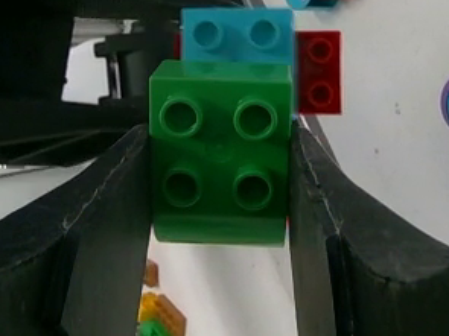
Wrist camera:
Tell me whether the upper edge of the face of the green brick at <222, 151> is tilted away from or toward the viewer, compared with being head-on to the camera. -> Toward
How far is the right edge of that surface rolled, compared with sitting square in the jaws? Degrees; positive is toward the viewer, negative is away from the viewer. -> 1
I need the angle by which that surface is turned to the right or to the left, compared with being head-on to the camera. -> Left by 4°
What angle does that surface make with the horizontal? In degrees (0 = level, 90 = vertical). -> 56°
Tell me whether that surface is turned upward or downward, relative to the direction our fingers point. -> Up
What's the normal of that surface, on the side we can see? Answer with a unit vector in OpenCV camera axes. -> (-0.07, 0.27, -0.96)
